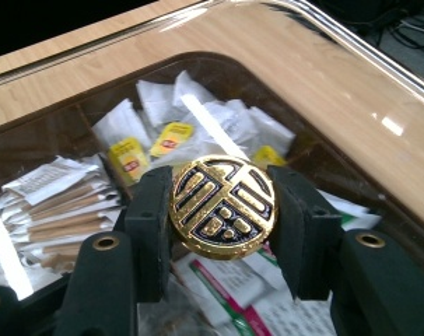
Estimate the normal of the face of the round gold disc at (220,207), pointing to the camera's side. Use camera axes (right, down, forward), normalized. [-0.01, -0.54, -0.84]
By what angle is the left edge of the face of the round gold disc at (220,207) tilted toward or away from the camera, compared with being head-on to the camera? toward the camera by 1°
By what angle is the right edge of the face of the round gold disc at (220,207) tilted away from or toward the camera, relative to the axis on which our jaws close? toward the camera by 4°
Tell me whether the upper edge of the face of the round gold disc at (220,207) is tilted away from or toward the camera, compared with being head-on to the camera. away from the camera
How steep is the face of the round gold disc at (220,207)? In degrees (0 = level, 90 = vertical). 3°
